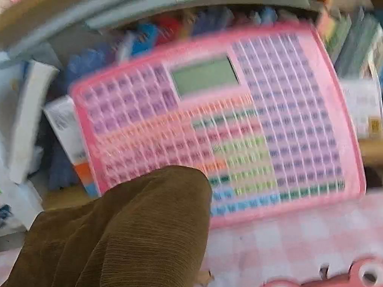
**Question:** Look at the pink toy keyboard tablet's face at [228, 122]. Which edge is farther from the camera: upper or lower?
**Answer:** the upper edge

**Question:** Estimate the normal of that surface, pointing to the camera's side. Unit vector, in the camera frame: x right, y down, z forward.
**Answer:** (-0.09, -0.10, -0.99)

